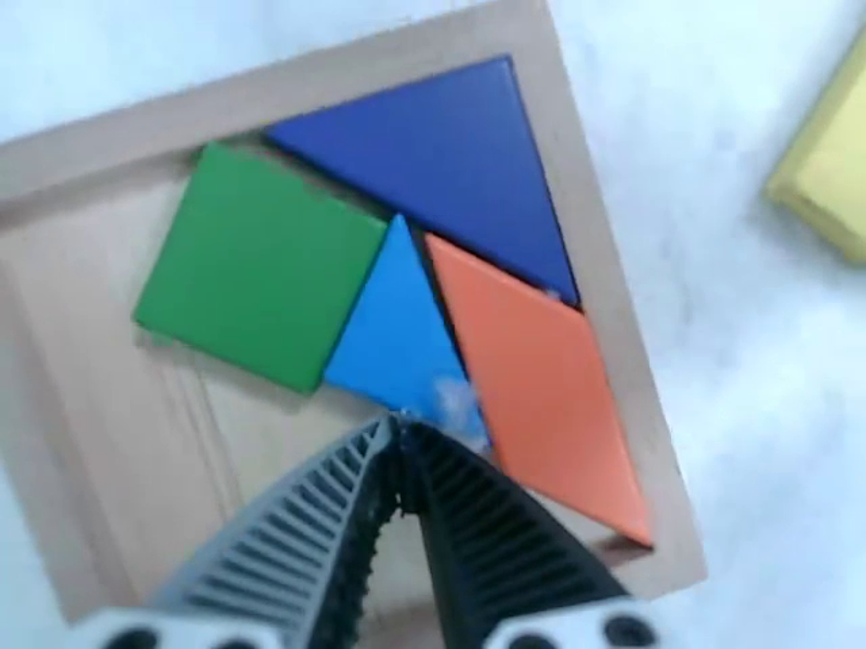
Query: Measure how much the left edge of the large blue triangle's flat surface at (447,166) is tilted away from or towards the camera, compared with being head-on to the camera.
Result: towards by 6 degrees
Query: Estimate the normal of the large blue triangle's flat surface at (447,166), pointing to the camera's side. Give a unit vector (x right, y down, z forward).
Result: [0.08, 0.12, -0.99]
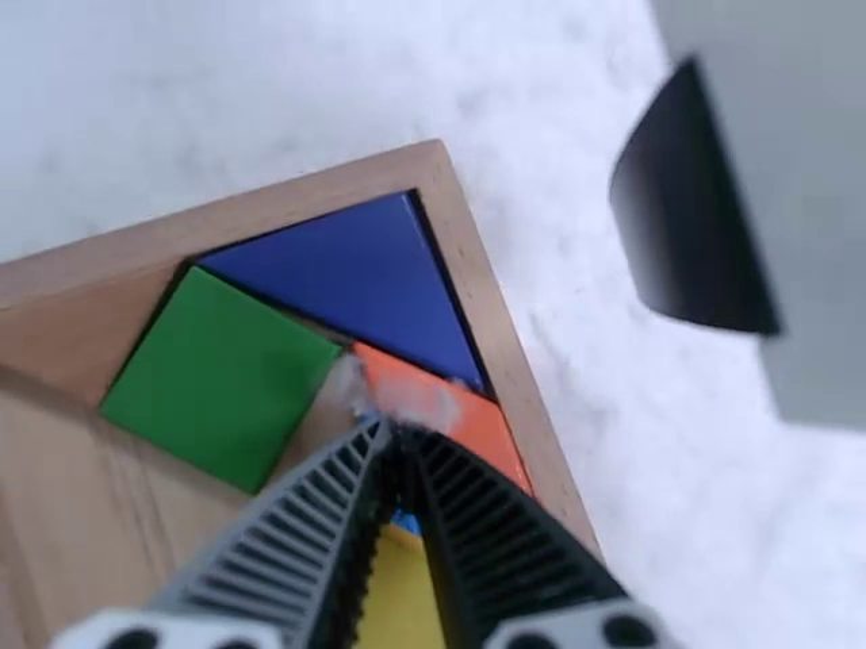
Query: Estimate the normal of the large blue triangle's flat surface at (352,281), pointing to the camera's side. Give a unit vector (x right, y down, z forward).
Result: [0.14, -0.08, -0.99]
